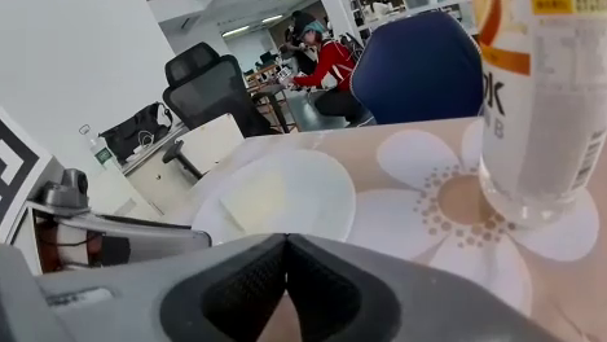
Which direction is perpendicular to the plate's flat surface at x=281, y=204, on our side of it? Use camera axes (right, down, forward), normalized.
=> (-0.39, -0.71, -0.59)
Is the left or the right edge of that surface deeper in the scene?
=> left
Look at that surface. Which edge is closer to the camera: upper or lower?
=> lower
